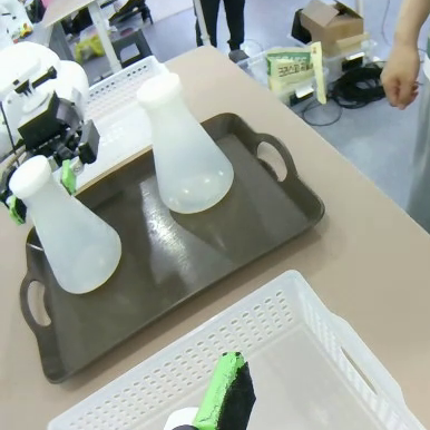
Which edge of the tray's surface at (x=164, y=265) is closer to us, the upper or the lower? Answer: the lower edge
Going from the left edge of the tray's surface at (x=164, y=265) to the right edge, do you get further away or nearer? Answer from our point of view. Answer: nearer
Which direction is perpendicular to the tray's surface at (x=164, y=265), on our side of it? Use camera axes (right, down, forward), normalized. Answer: [-0.31, -0.64, -0.71]
